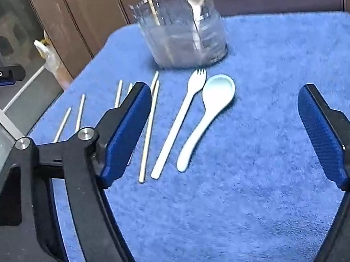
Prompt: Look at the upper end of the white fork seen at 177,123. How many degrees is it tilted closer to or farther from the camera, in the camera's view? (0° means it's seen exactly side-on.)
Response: 28 degrees farther from the camera.

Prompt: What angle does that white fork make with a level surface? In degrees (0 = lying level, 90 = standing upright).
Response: 1 degree.

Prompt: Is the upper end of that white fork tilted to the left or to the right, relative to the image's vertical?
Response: To the right.

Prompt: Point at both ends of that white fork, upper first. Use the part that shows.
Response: 202,68 and 153,178

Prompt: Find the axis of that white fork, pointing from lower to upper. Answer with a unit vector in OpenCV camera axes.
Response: (0.37, -0.83, 0.41)

